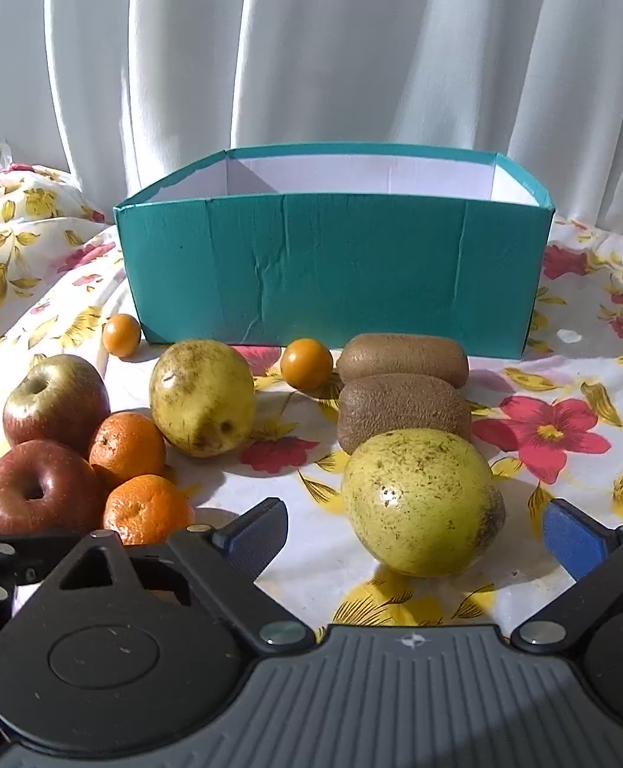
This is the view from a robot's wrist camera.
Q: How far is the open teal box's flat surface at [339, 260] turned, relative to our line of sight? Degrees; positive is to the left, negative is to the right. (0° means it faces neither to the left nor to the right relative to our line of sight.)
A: 8
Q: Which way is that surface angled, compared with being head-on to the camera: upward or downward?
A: down
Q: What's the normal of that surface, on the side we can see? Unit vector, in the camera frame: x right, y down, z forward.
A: [-0.16, 0.64, -0.75]
